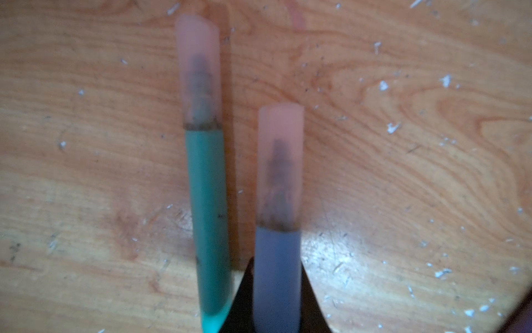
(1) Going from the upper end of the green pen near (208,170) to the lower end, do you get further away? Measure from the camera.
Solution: Yes.
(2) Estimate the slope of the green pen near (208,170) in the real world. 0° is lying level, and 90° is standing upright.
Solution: 3°.
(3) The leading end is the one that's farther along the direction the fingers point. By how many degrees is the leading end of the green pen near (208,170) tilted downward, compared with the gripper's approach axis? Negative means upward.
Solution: -73
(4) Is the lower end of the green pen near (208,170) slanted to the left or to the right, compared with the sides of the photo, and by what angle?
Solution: 2° right.
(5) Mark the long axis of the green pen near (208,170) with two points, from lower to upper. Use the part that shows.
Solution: (215,332) and (202,16)
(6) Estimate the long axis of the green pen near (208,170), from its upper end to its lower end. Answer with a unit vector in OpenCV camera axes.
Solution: (-0.01, 0.98, 0.20)
